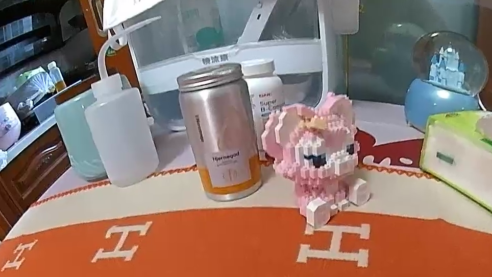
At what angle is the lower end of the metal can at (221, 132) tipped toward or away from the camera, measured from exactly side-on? 15 degrees away from the camera
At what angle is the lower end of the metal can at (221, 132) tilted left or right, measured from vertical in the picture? 14 degrees right
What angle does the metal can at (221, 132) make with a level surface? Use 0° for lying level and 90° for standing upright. 84 degrees
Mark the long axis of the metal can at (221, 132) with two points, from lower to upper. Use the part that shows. (238, 198) and (205, 67)
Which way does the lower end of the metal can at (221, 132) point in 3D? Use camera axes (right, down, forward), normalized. (0.19, 0.94, 0.28)
